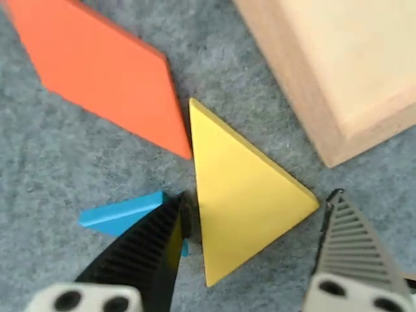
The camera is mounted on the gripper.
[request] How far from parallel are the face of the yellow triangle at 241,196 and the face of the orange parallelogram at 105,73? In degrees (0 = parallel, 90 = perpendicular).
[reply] 1°
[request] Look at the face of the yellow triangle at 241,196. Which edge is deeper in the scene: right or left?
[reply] Right
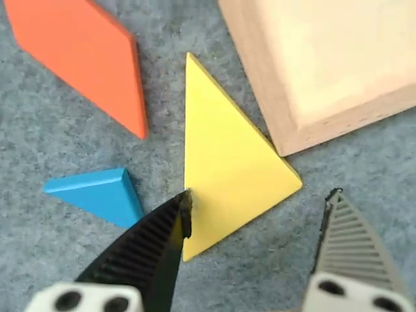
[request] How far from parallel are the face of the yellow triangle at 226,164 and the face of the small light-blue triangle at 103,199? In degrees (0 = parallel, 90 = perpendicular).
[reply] 5°
